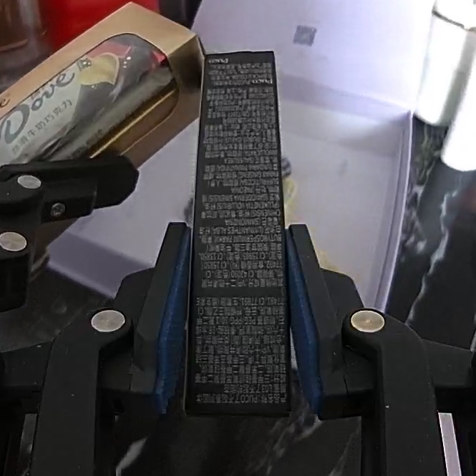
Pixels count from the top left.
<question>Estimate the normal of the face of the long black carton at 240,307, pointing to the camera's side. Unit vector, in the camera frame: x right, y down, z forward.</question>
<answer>x=-0.06, y=-0.42, z=-0.90</answer>
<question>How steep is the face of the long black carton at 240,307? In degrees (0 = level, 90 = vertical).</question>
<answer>14°</answer>
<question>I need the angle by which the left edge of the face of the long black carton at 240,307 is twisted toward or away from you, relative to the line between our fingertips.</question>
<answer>4° away from me</answer>
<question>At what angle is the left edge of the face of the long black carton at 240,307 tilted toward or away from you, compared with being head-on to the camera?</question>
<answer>3° away from me</answer>
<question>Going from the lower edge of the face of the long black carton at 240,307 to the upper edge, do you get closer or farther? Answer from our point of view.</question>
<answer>farther</answer>
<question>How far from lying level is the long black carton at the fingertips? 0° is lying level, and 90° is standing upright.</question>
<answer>15°</answer>
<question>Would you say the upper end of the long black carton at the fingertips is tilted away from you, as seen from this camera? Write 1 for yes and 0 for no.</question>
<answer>1</answer>
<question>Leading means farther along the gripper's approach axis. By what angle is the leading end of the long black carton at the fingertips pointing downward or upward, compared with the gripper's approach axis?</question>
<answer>37° upward</answer>
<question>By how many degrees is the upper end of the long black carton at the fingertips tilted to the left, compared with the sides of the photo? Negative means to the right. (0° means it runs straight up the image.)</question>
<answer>0</answer>
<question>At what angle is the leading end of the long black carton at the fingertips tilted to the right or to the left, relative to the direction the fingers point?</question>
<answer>0°</answer>
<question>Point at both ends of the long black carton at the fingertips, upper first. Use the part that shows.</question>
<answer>238,51 and 239,417</answer>
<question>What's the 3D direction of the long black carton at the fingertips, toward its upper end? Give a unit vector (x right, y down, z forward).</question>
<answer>x=0.00, y=-0.92, z=0.40</answer>
